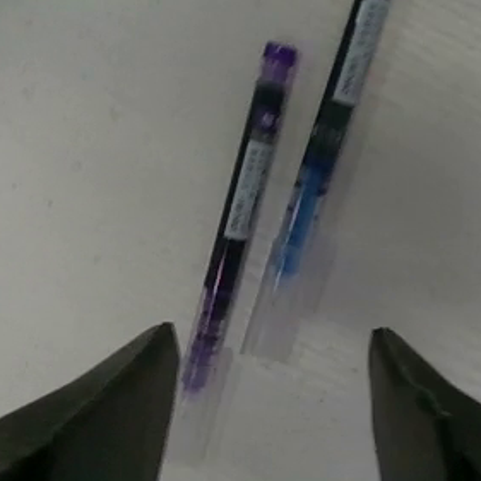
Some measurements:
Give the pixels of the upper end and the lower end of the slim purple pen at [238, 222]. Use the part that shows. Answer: [282, 44] and [194, 396]
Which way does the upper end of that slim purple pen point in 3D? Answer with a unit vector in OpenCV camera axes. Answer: [0.24, -0.93, -0.28]
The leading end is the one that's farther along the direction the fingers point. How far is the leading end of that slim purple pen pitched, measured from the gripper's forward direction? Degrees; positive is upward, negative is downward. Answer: 57
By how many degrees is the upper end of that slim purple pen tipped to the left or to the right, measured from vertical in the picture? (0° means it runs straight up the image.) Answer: Right by 14 deg.
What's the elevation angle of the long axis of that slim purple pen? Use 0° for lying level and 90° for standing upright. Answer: 1 deg.
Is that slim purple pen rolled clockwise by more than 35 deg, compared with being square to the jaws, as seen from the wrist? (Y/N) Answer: N
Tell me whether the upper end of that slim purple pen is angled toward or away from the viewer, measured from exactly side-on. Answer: Toward.
